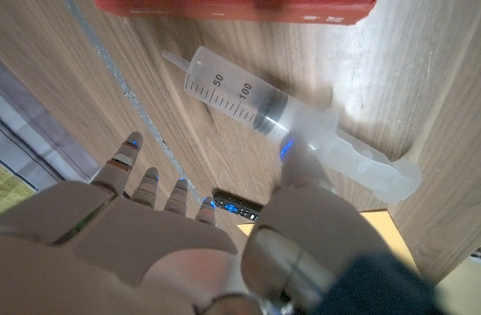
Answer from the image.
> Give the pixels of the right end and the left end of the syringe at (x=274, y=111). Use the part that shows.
(x=414, y=190) and (x=164, y=50)
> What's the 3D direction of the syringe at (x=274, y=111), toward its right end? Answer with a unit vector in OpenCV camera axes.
(0.87, 0.46, 0.15)
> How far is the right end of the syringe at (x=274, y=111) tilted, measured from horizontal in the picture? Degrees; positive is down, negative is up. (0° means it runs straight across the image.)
29
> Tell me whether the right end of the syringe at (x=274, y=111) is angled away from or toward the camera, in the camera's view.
Away
